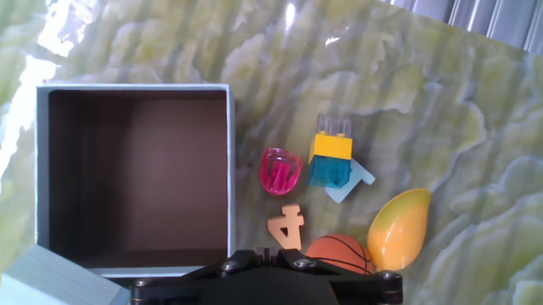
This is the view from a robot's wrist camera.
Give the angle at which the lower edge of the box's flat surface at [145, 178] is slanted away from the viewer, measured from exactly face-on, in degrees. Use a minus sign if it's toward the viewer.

4

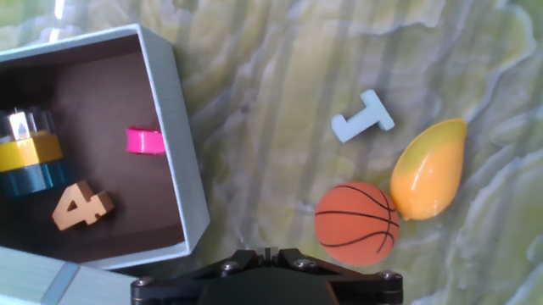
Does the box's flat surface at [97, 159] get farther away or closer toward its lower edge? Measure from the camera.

Farther away

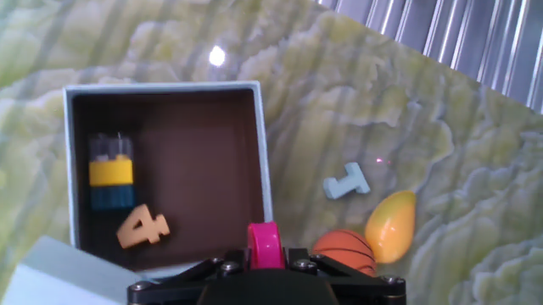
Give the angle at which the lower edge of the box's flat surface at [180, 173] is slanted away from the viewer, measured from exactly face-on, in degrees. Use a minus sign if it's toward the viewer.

-1

